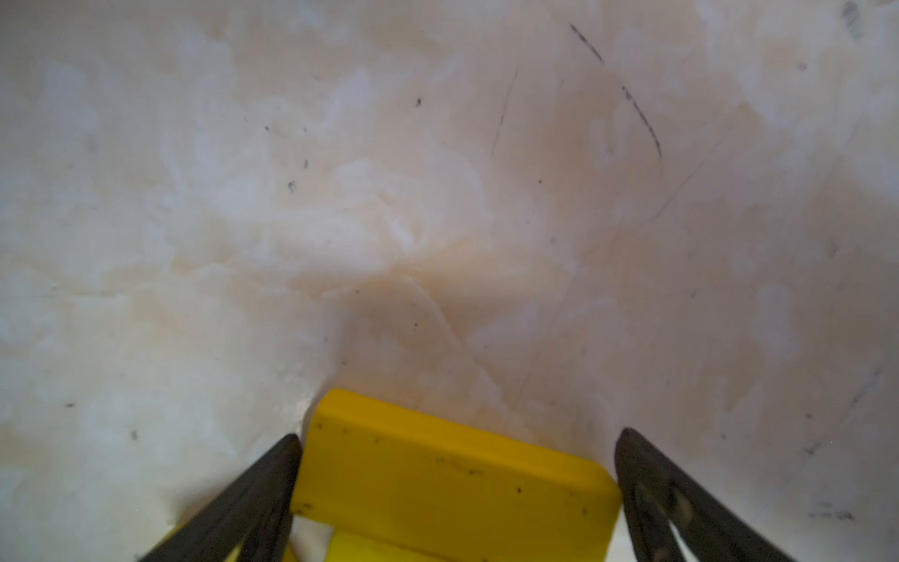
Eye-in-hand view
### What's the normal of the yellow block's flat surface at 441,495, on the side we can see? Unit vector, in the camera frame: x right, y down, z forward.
x=0.01, y=-0.03, z=-1.00

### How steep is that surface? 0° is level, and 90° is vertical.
4 degrees

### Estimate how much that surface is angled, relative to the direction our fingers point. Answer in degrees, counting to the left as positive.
-1

